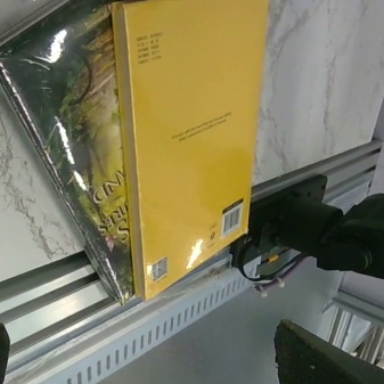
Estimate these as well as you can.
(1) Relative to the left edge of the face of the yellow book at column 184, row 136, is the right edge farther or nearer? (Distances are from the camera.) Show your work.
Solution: Normal (right, down, forward): x=0.76, y=0.29, z=-0.58
Result: farther
